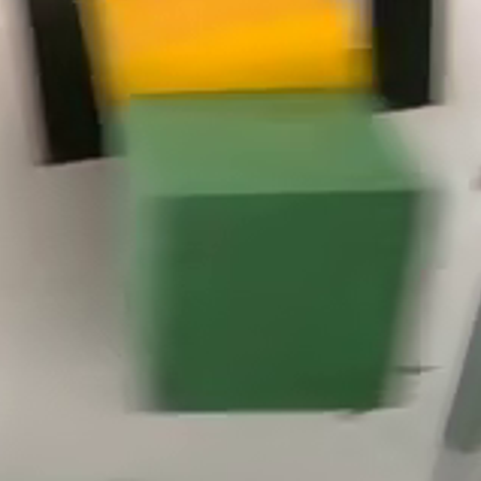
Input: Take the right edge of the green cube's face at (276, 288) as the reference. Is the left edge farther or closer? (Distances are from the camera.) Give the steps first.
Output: Normal (right, down, forward): (0.17, 0.46, -0.87)
Result: Closer.
